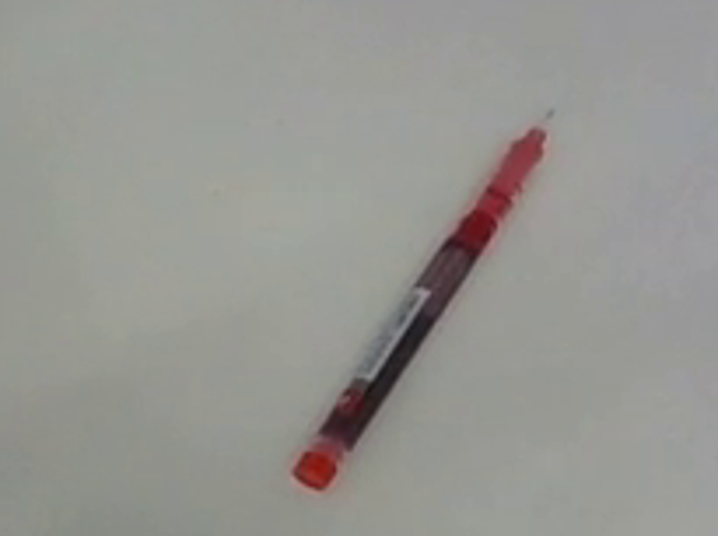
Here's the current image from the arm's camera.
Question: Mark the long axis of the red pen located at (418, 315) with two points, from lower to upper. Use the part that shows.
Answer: (303, 485) and (545, 126)

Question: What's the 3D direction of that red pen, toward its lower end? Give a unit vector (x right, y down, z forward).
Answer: [-0.45, 0.71, -0.54]

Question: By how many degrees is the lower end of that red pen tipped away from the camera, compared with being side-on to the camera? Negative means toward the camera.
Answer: -33

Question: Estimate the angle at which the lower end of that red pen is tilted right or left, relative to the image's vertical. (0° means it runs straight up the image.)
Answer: Left by 34°.

